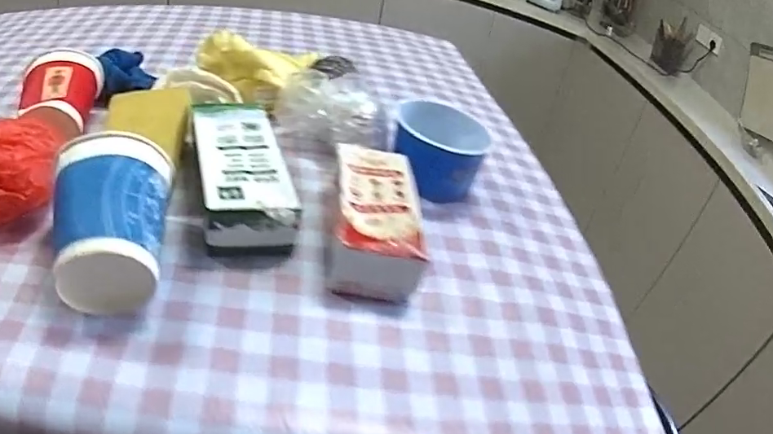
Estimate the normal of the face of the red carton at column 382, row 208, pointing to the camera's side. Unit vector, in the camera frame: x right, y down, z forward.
[0.26, -0.76, -0.60]
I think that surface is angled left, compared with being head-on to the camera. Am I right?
No
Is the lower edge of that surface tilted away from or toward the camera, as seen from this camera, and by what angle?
53 deg toward the camera
